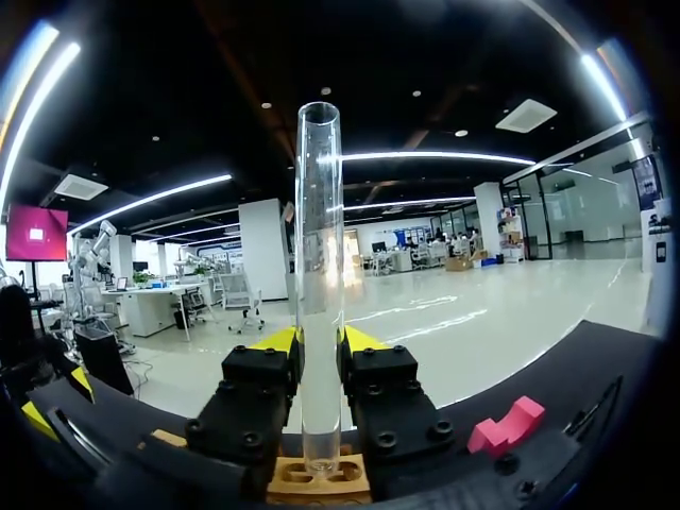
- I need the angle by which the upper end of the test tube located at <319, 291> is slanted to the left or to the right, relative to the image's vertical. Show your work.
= Ends: upper <319, 102>; lower <323, 476>
Result: 1 deg to the left.
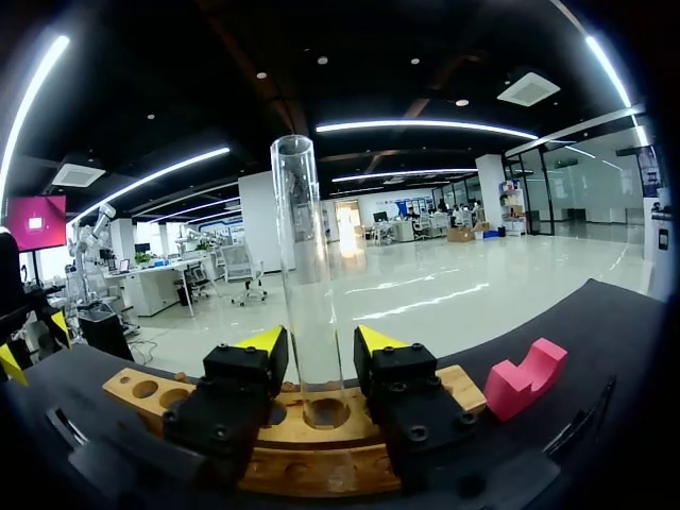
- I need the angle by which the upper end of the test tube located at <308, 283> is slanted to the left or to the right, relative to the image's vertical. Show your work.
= Ends: upper <294, 135>; lower <329, 428>
Result: 7 deg to the left.
